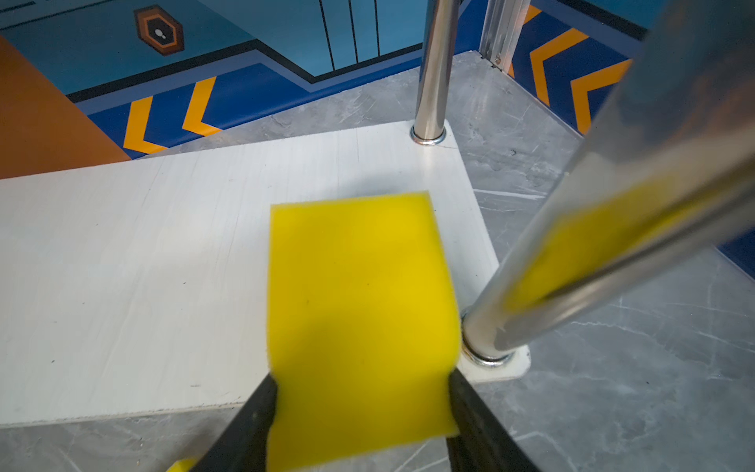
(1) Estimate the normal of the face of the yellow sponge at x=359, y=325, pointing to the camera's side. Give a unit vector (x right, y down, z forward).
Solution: x=0.07, y=-0.49, z=-0.87
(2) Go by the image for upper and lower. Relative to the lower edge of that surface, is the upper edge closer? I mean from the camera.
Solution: No.
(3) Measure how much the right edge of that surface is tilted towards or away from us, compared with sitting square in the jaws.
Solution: 2° away from us.
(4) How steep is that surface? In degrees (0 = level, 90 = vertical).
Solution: 8°.
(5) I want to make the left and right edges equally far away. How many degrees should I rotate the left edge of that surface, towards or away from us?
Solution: 0°.
